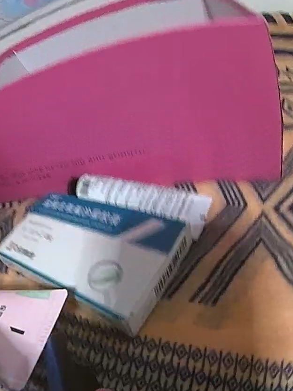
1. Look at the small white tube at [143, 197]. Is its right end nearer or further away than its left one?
Nearer
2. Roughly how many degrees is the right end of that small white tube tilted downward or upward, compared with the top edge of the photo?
Down by 11 degrees
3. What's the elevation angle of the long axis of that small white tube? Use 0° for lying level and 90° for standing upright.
10 degrees
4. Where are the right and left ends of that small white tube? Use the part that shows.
[210, 212] and [74, 185]
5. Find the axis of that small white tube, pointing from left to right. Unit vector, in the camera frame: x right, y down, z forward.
x=0.95, y=0.16, z=-0.28
